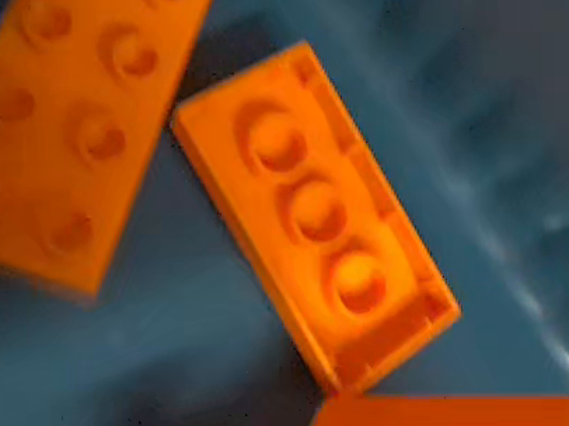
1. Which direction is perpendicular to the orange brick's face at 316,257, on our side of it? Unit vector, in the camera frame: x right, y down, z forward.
(0.25, -0.17, -0.95)
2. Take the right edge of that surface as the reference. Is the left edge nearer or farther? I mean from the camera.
Nearer
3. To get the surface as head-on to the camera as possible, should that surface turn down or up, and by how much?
Turn it down by 8 deg
